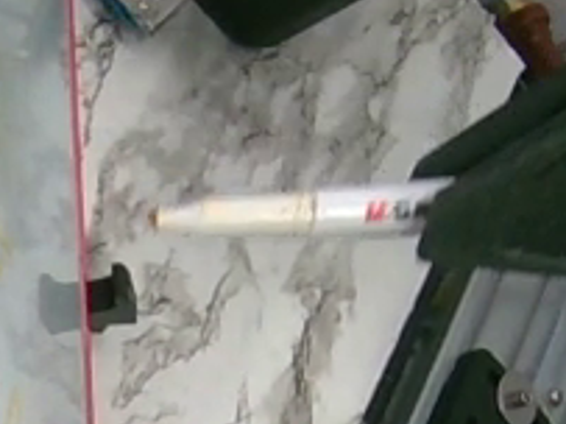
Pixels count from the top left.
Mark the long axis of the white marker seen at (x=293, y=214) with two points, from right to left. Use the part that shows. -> (x=447, y=208) and (x=152, y=219)
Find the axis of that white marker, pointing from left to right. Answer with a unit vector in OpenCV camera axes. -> (0.99, 0.02, 0.13)
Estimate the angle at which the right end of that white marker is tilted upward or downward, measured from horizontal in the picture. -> 2 degrees upward.
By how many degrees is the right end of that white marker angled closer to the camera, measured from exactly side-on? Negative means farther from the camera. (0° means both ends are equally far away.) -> -8
